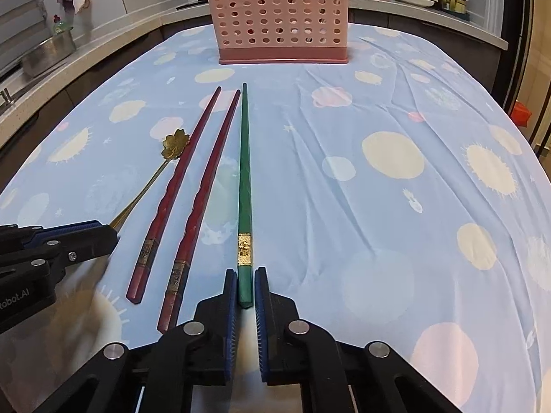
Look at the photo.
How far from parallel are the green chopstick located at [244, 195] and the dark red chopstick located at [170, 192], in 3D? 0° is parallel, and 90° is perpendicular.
8 deg
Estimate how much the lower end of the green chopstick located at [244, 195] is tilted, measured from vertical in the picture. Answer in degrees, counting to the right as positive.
0
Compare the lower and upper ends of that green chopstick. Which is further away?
the upper end
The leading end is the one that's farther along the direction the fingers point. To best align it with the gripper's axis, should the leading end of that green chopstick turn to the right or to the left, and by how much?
0 deg
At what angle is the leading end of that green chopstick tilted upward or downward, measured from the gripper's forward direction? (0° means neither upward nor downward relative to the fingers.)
37 deg upward
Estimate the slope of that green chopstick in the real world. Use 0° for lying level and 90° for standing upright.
1 deg
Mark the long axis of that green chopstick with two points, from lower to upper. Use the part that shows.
[245, 308] and [245, 83]
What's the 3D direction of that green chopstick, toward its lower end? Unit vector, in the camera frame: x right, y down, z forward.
(0.07, 0.76, -0.64)
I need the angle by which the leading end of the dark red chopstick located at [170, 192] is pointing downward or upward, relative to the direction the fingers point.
38 deg upward
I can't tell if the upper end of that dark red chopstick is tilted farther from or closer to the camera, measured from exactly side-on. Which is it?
farther from the camera
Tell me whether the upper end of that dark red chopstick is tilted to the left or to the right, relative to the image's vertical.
to the right
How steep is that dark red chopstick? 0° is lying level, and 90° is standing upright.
0 deg
